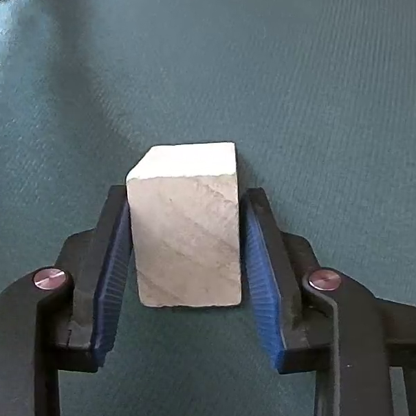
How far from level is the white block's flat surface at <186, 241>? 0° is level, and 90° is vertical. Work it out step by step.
Normal (right, down, forward): [-0.02, 0.29, -0.96]
Up: [-0.13, -0.42, -0.90]
Result: 42 deg
